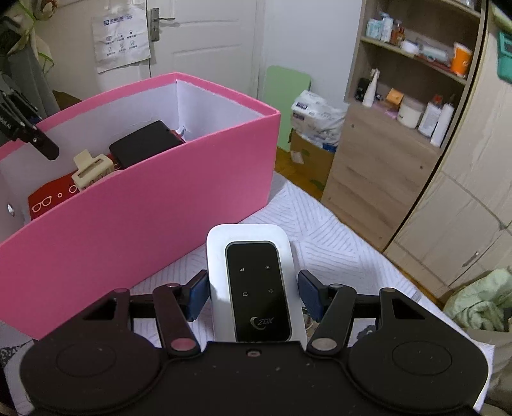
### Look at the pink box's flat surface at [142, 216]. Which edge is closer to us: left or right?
The left edge

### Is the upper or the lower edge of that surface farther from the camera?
The lower edge

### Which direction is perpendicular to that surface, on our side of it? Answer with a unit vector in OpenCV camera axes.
x=0.68, y=0.56, z=-0.48

